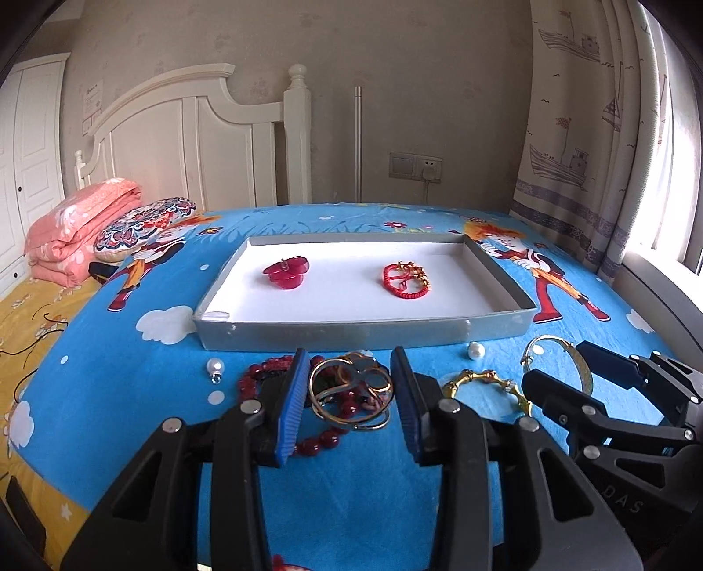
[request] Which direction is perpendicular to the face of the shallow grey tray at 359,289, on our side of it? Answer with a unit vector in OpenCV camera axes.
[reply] (0.02, -0.82, -0.57)
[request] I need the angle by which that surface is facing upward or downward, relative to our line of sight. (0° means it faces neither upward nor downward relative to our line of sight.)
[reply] Up by 55 degrees
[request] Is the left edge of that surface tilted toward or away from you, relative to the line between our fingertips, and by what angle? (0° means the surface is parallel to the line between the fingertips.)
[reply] 0 degrees
